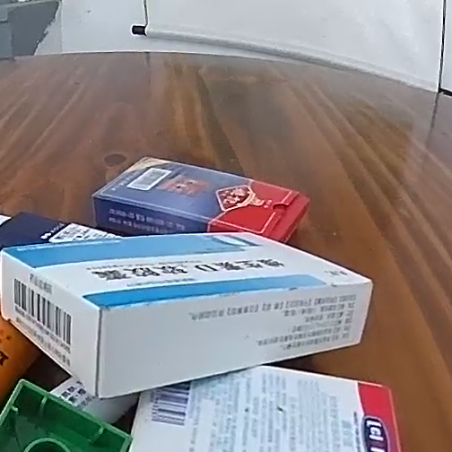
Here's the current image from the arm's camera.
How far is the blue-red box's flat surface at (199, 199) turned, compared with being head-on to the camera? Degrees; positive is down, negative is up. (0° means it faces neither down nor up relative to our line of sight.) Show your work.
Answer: Normal (right, down, forward): (0.09, -0.84, -0.54)
Result: -60
